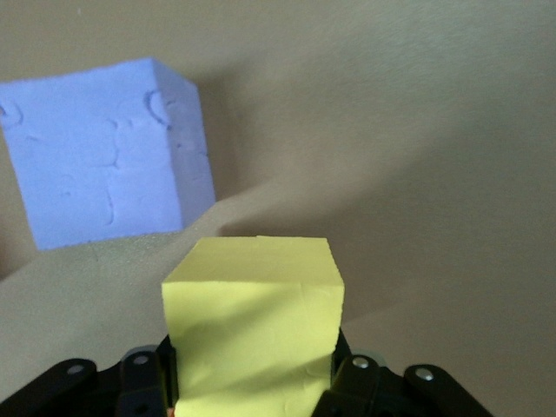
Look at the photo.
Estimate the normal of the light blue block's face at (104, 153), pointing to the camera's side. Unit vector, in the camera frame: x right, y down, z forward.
x=-0.02, y=0.16, z=-0.99
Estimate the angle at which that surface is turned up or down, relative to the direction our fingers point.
Down by 5 degrees.
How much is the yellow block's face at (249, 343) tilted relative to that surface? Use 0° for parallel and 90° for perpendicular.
1 degree.
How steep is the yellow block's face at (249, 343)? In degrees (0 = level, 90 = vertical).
1 degree.
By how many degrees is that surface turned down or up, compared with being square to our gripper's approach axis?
Down by 6 degrees.
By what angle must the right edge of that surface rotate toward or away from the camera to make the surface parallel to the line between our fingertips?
Turn it away from the camera by 1 degree.
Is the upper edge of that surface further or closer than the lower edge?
Closer.
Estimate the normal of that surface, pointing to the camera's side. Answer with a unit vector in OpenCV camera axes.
x=-0.02, y=0.19, z=-0.98
